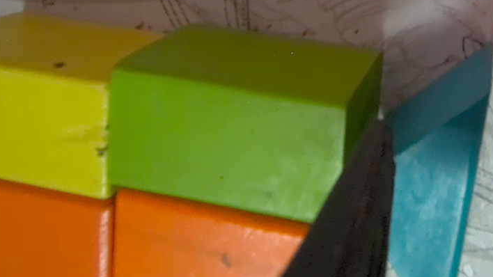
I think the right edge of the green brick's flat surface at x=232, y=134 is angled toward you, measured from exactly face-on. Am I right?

Yes.

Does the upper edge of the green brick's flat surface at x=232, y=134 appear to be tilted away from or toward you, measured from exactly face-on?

Toward.

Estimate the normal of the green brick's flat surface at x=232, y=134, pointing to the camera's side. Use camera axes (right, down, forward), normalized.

[-0.47, 0.46, -0.75]

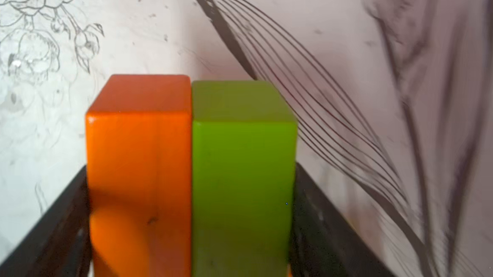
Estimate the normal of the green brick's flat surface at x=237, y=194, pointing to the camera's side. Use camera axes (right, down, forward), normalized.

[0.15, 0.49, -0.86]

